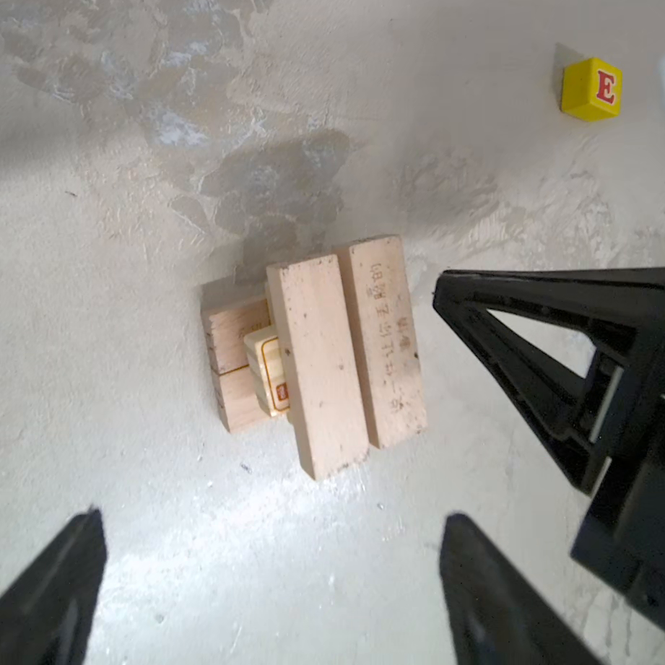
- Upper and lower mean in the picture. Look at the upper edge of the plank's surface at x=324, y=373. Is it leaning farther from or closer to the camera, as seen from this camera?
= closer to the camera
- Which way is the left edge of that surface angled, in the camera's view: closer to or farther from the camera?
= closer to the camera
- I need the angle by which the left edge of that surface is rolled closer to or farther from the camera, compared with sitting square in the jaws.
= closer to the camera by 22°
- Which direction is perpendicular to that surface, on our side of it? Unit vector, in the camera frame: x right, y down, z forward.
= [0.49, 0.15, -0.86]
